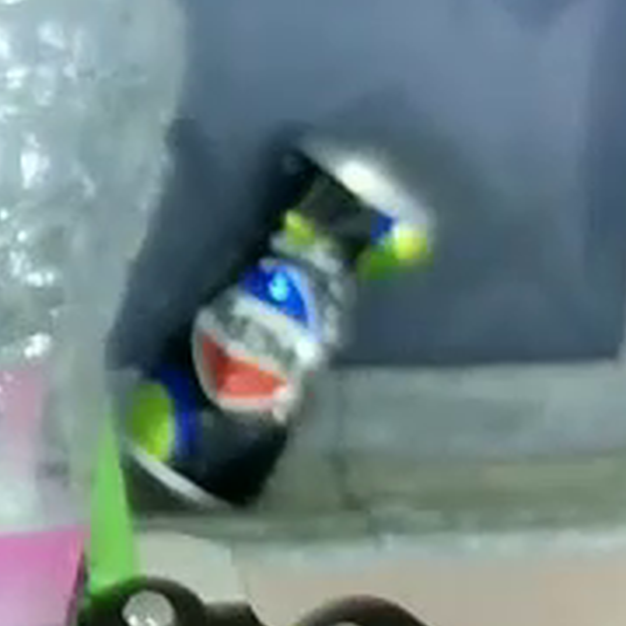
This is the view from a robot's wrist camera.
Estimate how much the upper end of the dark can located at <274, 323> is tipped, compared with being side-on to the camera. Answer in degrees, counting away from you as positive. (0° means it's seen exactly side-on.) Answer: -6
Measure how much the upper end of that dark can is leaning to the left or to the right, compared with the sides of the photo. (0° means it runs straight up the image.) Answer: right by 35°
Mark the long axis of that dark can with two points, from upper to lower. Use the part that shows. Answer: <384, 159> and <160, 483>
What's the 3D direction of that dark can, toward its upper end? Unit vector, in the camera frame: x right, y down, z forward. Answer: (0.57, -0.82, -0.09)
